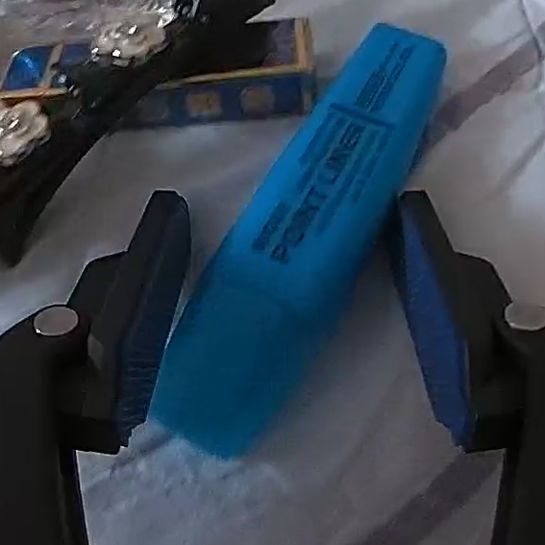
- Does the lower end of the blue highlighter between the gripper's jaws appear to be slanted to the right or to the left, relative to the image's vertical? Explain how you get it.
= Ends: lower (183, 439); upper (415, 30)
Result: left
